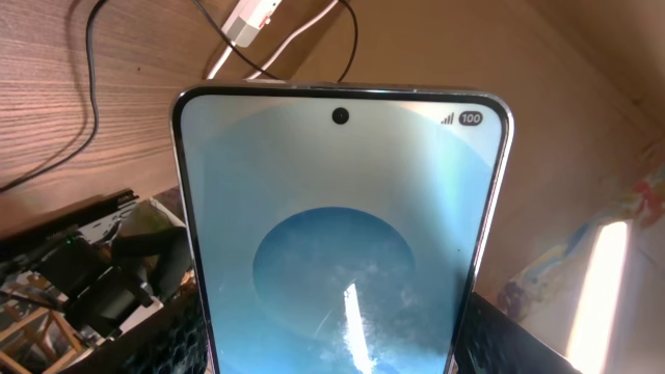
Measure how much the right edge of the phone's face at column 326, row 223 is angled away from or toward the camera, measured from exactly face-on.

toward the camera by 2°

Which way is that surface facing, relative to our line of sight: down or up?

down

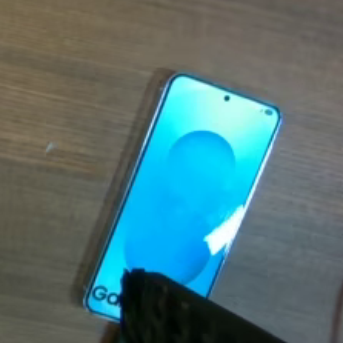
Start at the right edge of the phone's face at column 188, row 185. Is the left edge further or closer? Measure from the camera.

closer

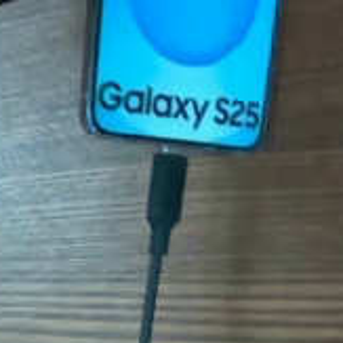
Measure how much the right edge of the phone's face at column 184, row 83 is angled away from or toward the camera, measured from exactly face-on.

away from the camera by 23°

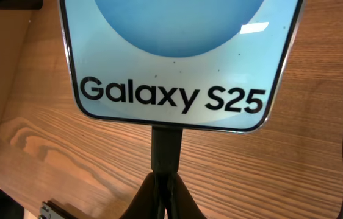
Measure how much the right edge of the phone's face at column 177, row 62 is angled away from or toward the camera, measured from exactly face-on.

toward the camera by 5°

